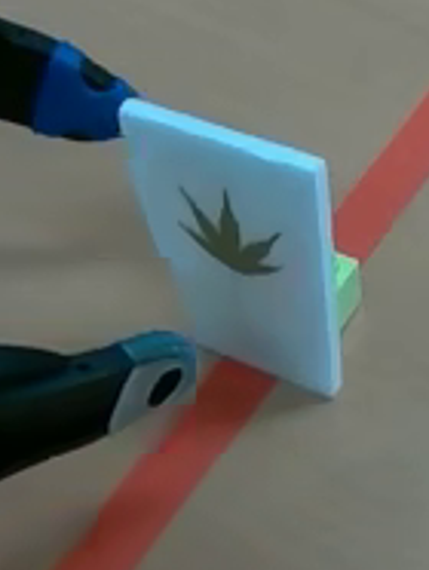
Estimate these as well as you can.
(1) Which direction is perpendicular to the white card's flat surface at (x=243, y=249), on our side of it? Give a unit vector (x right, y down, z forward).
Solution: [-0.50, 0.71, -0.50]
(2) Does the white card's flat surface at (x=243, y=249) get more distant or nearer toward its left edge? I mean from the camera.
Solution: more distant
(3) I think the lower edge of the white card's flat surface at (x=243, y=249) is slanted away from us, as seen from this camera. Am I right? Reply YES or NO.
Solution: YES
